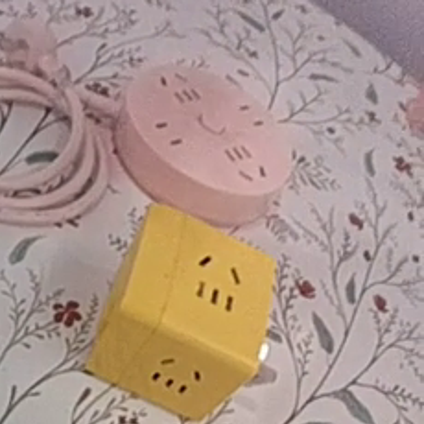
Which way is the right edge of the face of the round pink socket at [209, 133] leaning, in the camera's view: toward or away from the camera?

Away.

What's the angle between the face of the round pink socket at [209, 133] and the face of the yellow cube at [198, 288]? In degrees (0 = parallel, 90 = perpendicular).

0 deg.

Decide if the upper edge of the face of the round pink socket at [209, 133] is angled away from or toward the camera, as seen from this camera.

Away.

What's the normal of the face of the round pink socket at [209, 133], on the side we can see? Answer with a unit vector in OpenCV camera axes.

(0.40, -0.61, -0.68)

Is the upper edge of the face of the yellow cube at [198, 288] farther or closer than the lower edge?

Farther.

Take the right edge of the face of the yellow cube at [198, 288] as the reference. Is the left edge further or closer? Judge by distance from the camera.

Closer.

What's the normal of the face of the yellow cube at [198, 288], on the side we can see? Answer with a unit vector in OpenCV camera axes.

(0.40, -0.61, -0.69)

